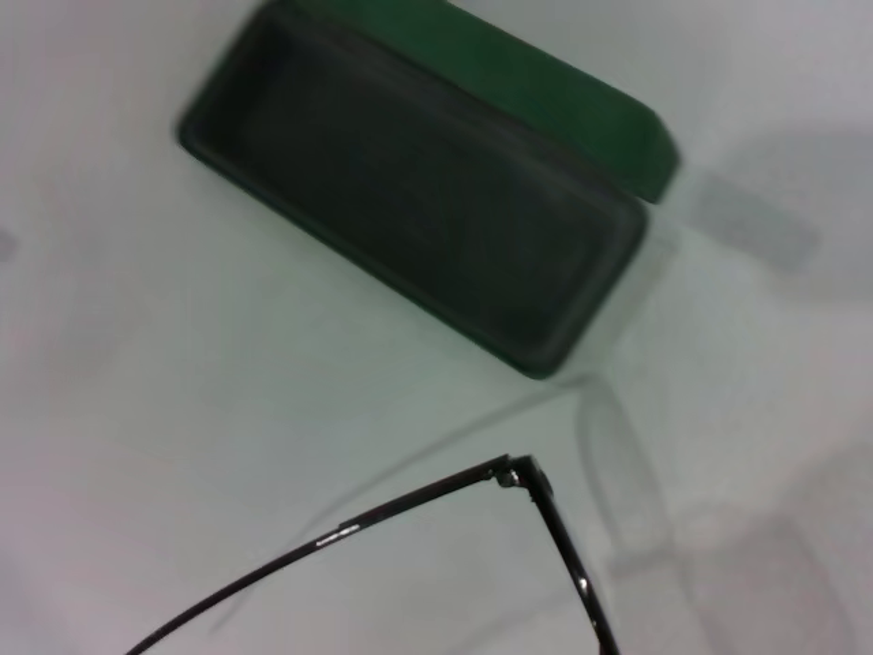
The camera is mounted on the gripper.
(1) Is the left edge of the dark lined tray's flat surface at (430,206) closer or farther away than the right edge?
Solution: farther away
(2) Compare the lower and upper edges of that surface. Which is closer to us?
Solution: the lower edge
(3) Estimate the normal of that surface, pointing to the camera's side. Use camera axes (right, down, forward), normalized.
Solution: (-0.24, -0.16, -0.96)
